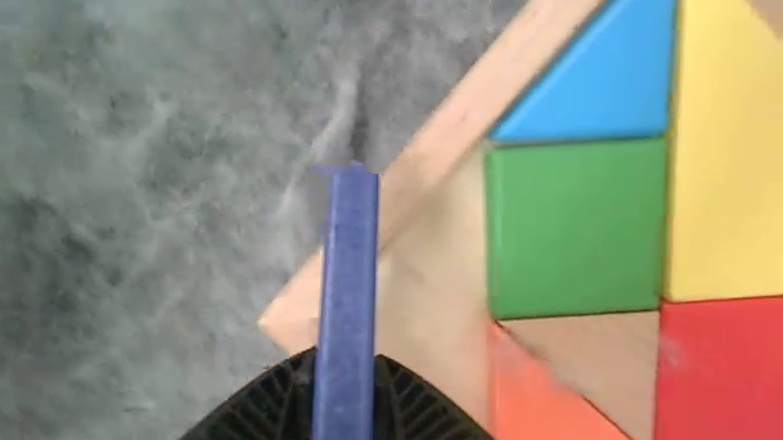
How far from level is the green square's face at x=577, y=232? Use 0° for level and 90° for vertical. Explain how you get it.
Normal (right, down, forward): [-0.02, 0.13, -0.99]
Up: [-0.04, 0.14, -0.99]
Result: 1°

